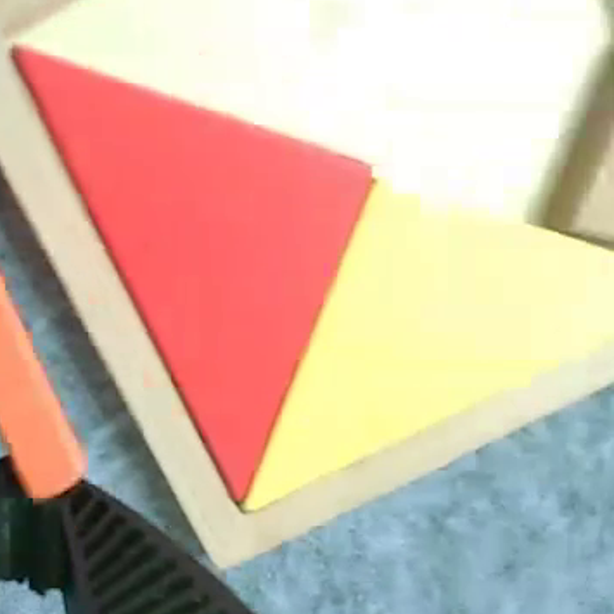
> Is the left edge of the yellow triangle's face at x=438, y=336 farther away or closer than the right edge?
Closer
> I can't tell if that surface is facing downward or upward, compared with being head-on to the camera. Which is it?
Down
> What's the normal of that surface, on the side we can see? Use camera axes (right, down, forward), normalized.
(0.28, 0.23, -0.93)
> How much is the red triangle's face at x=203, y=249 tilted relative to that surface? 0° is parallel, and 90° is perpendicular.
2 deg
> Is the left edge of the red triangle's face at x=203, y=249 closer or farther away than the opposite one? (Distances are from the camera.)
Closer
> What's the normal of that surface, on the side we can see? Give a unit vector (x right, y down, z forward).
(0.26, 0.20, -0.95)
